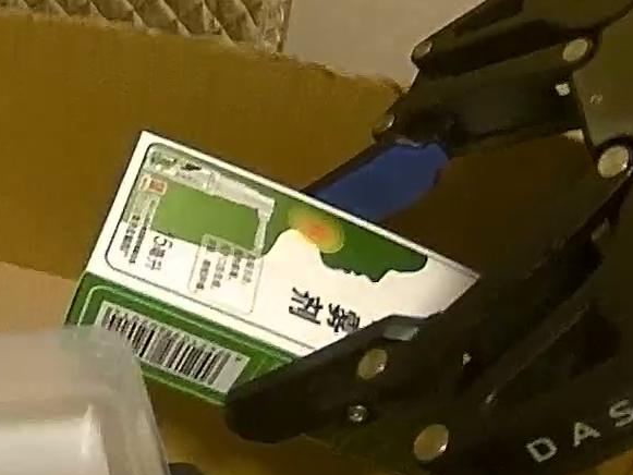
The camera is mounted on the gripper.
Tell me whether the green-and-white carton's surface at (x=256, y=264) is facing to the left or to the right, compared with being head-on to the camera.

Right

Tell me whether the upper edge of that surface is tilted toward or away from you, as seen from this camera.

Away

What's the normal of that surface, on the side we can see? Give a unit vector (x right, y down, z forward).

x=0.40, y=-0.64, z=-0.66

